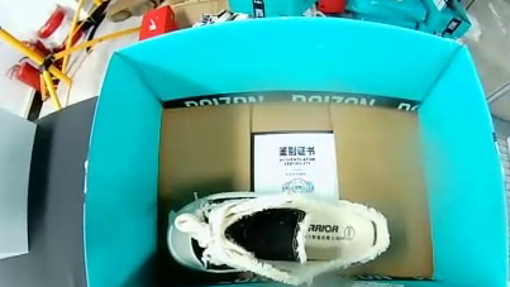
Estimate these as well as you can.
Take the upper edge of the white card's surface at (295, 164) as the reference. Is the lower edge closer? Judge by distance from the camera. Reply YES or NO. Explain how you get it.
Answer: Normal (right, down, forward): [-0.13, -0.35, -0.93]
Result: YES
